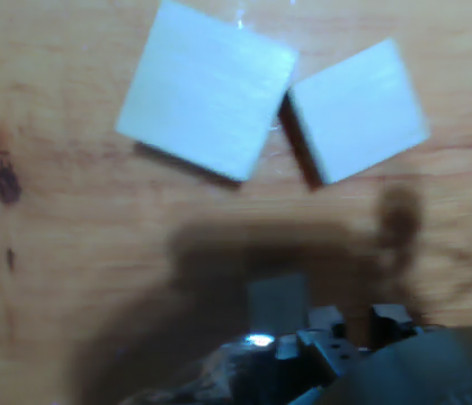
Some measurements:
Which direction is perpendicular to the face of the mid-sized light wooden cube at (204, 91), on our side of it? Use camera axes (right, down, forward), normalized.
[-0.02, 0.15, -0.99]

